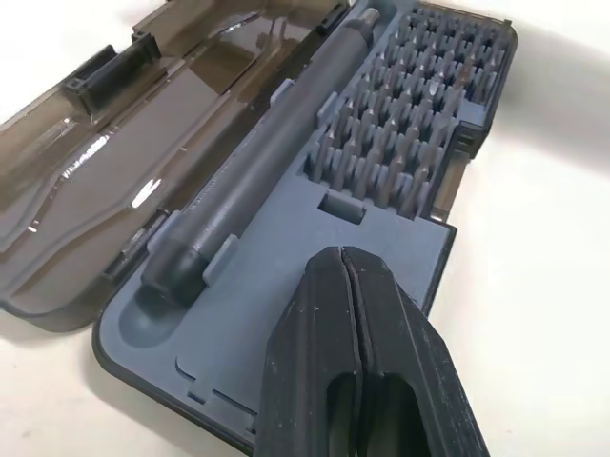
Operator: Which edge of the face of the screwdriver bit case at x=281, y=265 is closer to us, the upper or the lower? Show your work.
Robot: Normal (right, down, forward): (0.01, -0.53, -0.85)
Result: Lower
